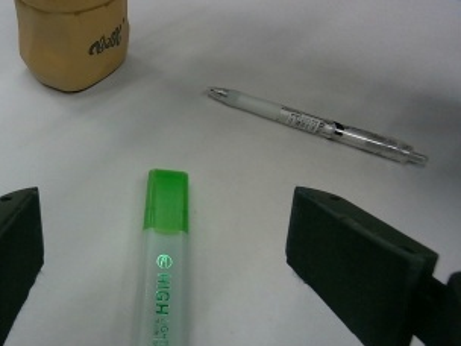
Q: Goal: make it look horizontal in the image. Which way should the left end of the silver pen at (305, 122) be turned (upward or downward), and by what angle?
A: turn it 18° down
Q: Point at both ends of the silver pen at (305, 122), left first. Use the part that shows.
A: (208, 91) and (427, 160)
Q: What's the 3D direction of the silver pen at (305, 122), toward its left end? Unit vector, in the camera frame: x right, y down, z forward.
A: (-0.93, -0.36, -0.01)
